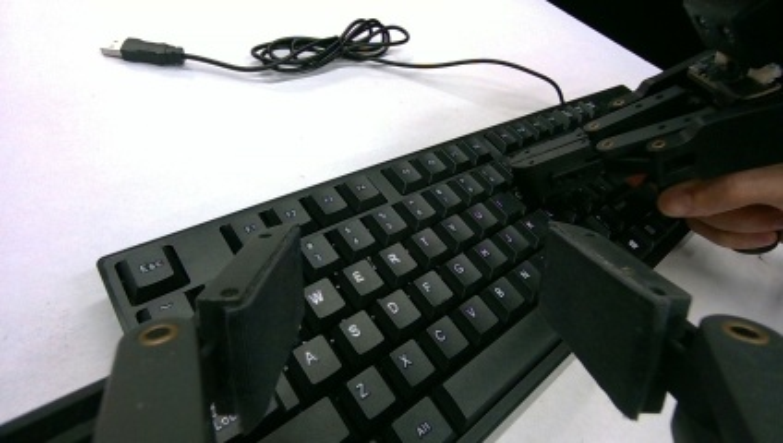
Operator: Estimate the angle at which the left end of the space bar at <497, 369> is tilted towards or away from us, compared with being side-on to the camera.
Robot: 37 degrees towards us
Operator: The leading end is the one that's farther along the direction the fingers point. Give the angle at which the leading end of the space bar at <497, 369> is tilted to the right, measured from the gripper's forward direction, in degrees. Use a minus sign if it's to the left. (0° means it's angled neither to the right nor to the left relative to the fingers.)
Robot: 49
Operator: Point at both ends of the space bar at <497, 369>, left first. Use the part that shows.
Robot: <446, 415> and <548, 323>
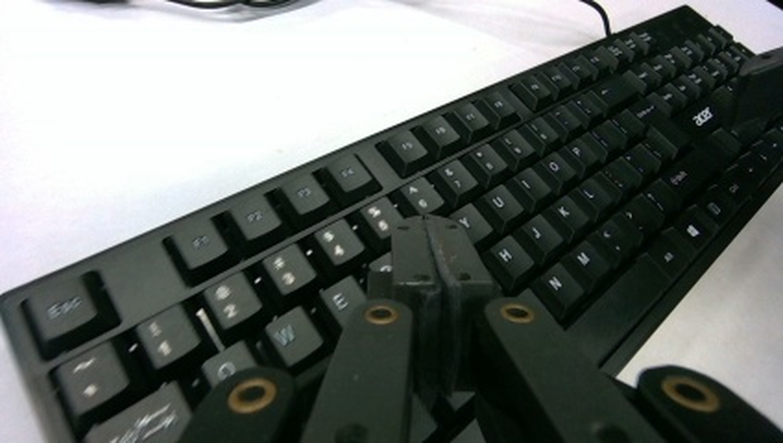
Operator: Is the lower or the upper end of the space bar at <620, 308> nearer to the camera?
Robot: the lower end
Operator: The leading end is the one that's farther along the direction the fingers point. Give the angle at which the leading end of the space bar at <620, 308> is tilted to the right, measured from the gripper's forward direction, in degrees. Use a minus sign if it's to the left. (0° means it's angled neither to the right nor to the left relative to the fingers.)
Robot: 53
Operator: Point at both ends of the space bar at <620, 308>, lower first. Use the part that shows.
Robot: <581, 349> and <661, 265>
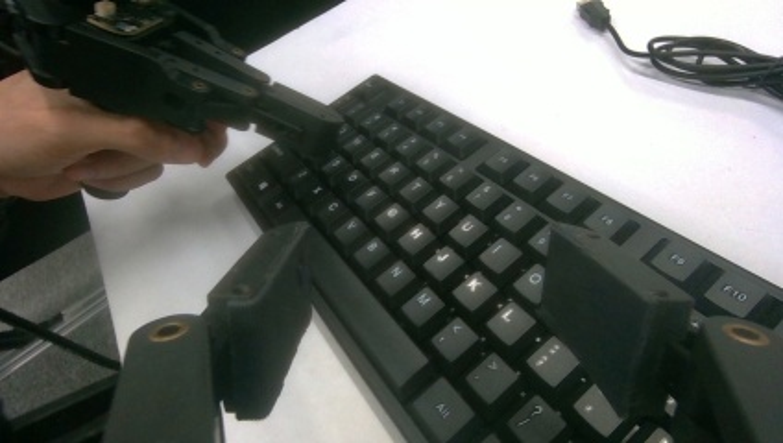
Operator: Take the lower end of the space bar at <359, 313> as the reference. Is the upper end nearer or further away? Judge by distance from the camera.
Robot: further away
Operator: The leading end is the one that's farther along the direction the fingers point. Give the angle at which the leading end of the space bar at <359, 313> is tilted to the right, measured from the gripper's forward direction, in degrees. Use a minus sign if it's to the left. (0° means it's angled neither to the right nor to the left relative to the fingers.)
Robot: -35
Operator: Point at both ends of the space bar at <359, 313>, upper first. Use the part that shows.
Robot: <306, 241> and <416, 388>
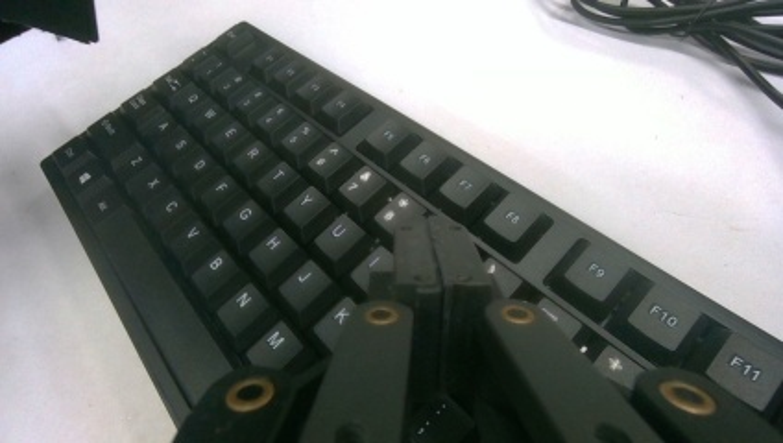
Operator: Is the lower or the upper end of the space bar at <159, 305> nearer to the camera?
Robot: the lower end
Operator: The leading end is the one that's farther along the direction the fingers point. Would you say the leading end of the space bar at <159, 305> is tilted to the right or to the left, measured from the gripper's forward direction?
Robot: to the left
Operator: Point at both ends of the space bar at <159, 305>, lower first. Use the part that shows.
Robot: <212, 390> and <105, 215>
